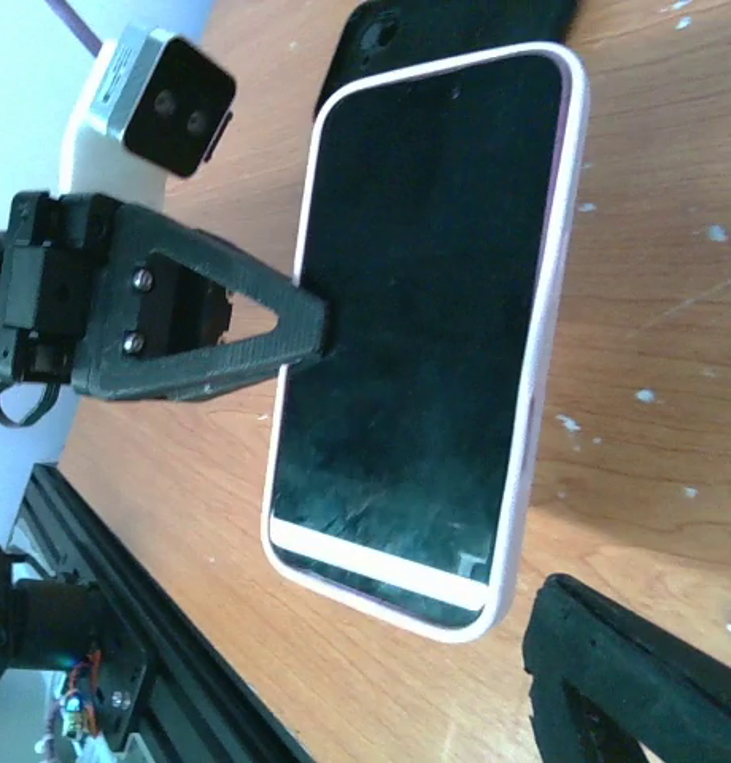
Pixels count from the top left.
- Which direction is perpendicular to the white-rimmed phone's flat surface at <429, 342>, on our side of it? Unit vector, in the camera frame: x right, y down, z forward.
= [-0.51, -0.06, -0.86]
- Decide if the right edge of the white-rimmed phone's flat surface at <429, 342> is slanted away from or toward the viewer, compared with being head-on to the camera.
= toward the viewer
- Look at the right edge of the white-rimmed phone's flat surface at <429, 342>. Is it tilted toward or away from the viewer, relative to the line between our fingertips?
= toward the viewer
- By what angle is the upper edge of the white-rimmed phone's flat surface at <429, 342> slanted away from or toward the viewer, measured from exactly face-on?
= 7° away from the viewer
